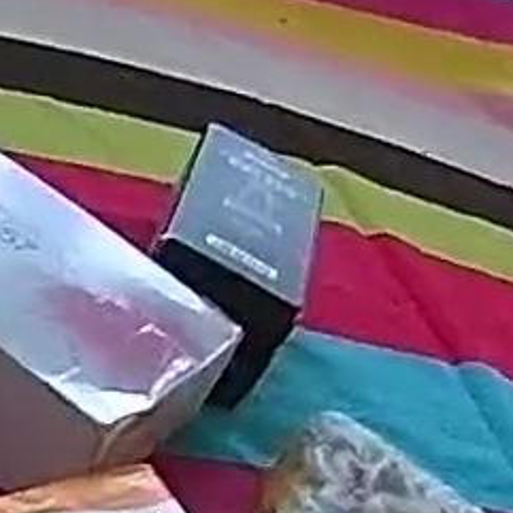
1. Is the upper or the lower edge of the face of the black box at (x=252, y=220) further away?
Upper.
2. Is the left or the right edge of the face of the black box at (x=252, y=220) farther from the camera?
Right.
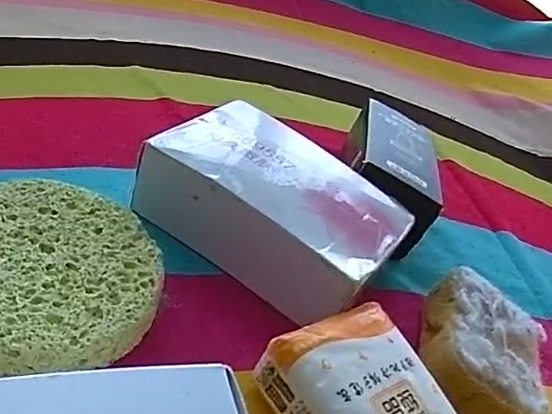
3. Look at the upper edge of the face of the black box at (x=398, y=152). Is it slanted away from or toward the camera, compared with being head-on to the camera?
Away.
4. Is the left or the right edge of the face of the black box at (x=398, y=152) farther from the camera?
Right.
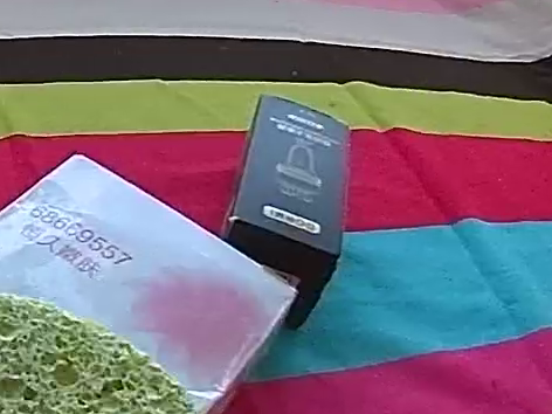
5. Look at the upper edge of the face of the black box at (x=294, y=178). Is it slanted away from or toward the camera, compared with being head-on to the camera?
Away.
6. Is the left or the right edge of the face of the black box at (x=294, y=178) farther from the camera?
Right.
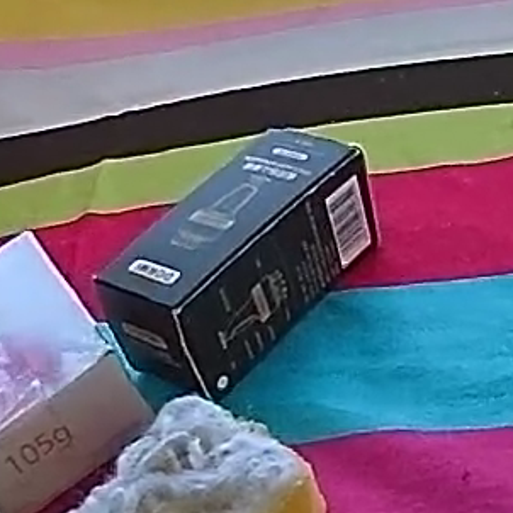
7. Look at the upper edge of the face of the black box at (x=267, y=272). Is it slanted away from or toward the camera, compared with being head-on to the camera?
Toward.
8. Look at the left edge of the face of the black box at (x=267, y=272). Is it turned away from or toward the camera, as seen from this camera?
Toward.
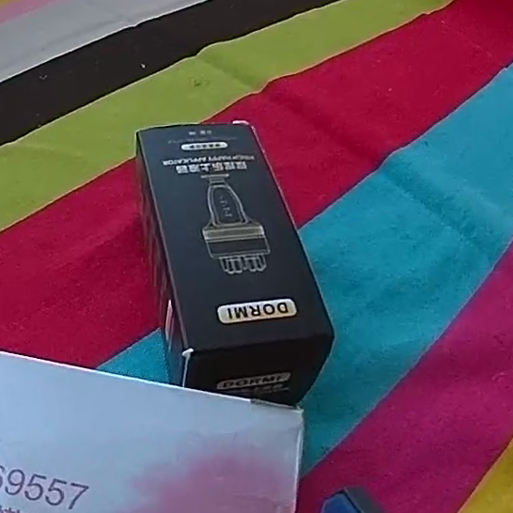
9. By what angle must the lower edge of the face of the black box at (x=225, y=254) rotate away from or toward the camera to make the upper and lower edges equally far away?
Turn it 39 degrees away from the camera.
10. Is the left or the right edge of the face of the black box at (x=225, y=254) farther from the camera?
Right.
